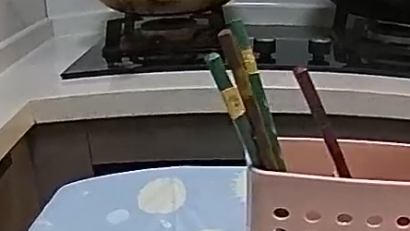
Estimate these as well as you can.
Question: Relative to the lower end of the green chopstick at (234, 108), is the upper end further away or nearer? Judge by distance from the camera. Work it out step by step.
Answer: Ends: upper (213, 52); lower (254, 164)
Axis, lower to upper (right, down, forward): [-0.32, -0.80, -0.51]
Result: nearer

